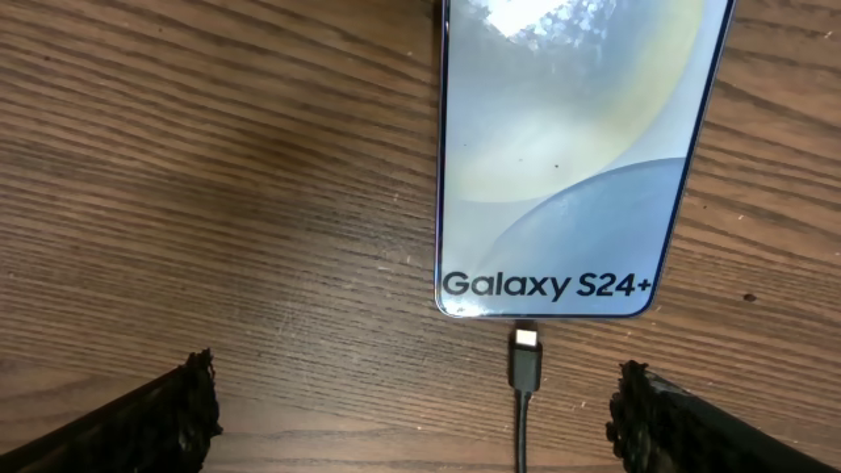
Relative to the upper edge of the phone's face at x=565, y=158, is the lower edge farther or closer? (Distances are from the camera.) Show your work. Normal (right, down, forward): [-0.01, 0.39, -0.92]
Result: Farther.
